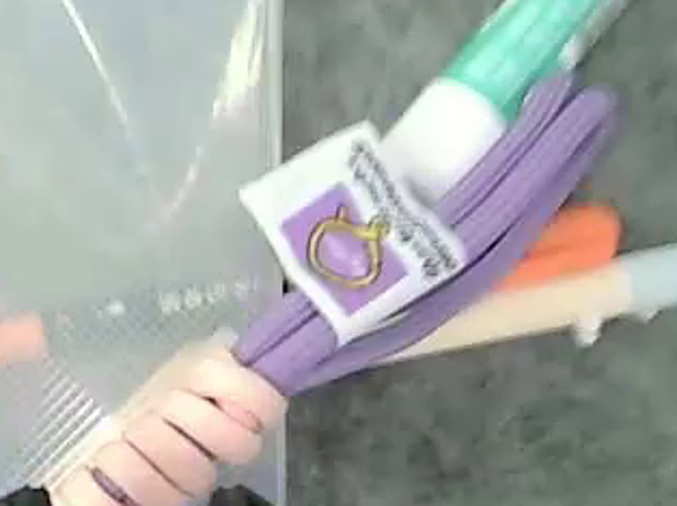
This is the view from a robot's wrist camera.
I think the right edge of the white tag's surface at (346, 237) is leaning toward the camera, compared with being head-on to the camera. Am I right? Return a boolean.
False
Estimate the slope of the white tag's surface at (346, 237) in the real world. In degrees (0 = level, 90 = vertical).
14 degrees
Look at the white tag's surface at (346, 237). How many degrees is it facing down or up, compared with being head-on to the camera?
27 degrees up
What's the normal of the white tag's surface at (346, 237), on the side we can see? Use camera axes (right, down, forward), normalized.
x=0.22, y=-0.42, z=-0.88
